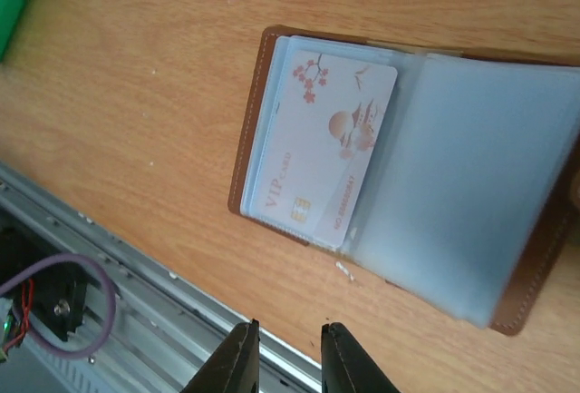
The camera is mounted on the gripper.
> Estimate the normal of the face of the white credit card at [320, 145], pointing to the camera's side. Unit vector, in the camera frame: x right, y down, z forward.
x=-0.49, y=0.06, z=-0.87
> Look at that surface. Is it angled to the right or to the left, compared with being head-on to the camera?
left
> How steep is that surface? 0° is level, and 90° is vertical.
1 degree
